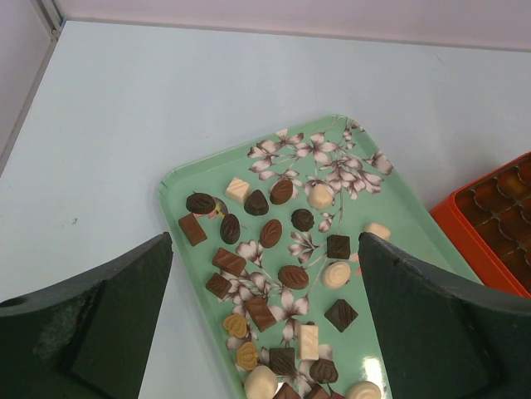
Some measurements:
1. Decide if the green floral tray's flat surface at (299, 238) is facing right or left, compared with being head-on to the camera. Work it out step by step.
Normal (right, down, forward): (0.09, -0.47, -0.88)
Result: Right
